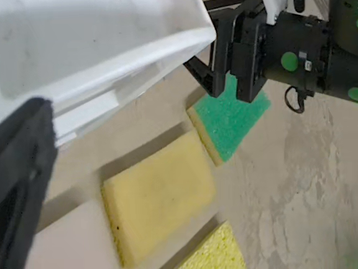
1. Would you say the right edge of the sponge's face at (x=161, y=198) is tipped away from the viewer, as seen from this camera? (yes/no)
yes
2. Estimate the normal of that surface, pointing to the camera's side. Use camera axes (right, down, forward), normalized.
x=0.59, y=-0.26, z=-0.77
